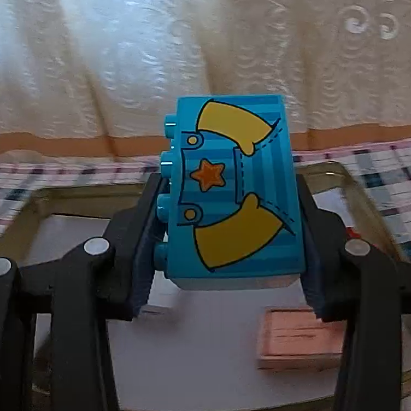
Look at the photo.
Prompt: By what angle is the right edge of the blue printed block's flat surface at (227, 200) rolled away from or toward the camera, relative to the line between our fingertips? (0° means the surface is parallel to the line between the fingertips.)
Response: toward the camera by 1°

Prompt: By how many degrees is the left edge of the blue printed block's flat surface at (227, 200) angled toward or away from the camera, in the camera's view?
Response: away from the camera by 1°

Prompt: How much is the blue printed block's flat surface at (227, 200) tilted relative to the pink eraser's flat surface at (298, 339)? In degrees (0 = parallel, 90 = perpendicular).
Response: 33°

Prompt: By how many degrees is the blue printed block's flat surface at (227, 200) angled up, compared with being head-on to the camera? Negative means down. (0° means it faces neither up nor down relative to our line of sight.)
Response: 22

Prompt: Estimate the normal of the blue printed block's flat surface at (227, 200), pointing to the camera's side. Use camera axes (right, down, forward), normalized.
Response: (-0.07, -0.36, -0.93)

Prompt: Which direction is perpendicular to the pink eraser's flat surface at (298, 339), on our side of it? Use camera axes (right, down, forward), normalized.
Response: (-0.14, -0.81, -0.57)

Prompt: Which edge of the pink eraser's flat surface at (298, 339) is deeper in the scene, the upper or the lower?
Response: the upper edge

